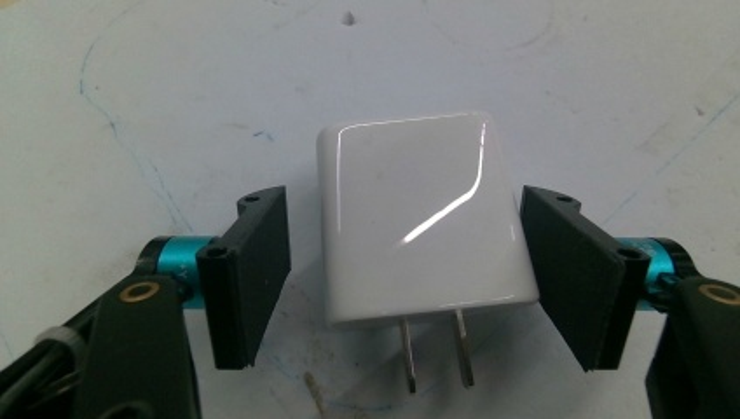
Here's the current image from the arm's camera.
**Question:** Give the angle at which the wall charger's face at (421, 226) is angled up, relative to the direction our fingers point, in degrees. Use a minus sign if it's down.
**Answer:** 38

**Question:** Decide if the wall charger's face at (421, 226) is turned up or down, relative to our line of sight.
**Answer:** up

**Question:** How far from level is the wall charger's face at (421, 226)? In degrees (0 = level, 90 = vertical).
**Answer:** 1 degree

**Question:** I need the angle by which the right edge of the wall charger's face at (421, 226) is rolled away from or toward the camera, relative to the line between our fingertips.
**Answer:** toward by 1 degree

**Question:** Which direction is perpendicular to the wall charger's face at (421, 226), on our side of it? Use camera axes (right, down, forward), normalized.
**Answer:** x=-0.02, y=-0.36, z=-0.93

